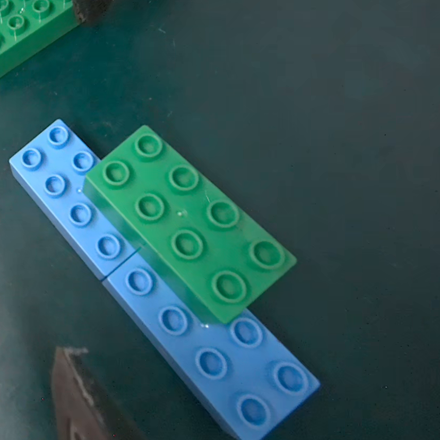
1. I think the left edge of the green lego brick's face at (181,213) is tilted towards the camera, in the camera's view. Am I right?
yes
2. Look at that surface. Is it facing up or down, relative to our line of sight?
up
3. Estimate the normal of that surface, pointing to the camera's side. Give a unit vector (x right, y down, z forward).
[0.37, -0.26, -0.89]
